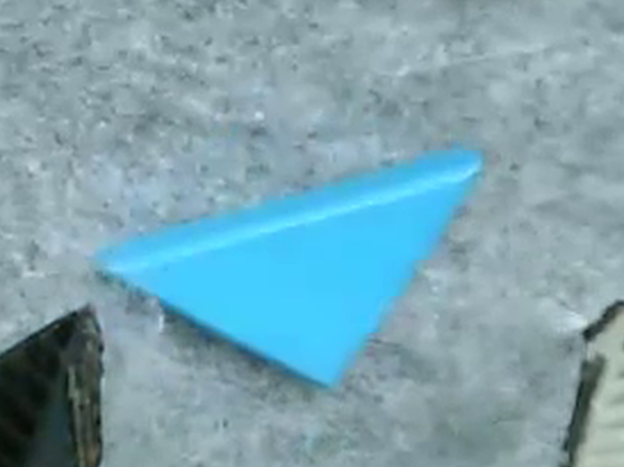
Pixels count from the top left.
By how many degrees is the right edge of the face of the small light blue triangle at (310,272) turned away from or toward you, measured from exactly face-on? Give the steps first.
Normal (right, down, forward): (0.08, 0.34, -0.94)
Result: 5 deg away

